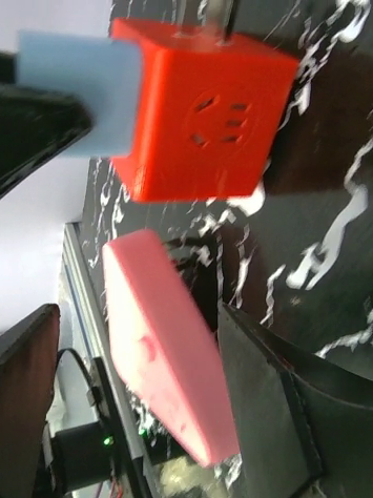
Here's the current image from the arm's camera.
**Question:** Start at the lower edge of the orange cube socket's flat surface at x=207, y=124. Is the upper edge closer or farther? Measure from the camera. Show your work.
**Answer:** Normal (right, down, forward): [0.36, 0.61, -0.71]
Result: Closer

